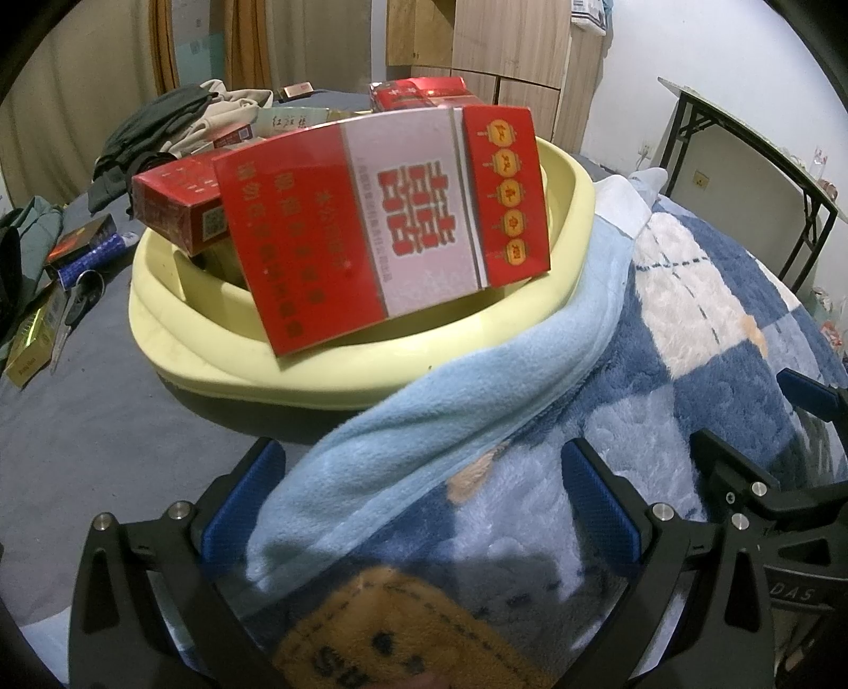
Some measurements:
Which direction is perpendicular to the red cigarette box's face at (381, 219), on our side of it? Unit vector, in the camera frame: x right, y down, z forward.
(0.38, 0.35, -0.86)

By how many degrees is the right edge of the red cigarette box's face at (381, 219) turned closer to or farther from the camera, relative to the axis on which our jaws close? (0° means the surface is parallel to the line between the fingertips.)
farther from the camera by 21°

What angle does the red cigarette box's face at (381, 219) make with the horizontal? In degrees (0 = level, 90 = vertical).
61°

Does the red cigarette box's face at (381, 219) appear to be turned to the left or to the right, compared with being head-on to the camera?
to the right

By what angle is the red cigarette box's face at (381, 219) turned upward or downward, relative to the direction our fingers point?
downward by 8°

